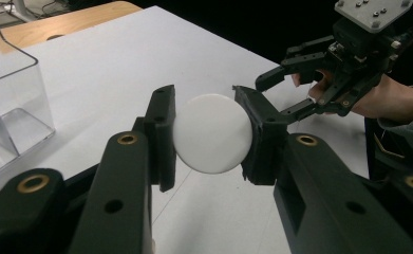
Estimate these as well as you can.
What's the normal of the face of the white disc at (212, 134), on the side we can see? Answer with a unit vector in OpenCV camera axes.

[0.07, -0.10, -0.99]

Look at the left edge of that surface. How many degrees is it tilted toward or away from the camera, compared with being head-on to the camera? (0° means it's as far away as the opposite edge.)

toward by 6 deg

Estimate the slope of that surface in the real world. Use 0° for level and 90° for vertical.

40 deg

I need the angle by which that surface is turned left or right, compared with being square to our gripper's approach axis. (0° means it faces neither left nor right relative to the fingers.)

0 deg

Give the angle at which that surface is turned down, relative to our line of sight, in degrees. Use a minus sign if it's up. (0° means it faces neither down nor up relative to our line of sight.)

-4

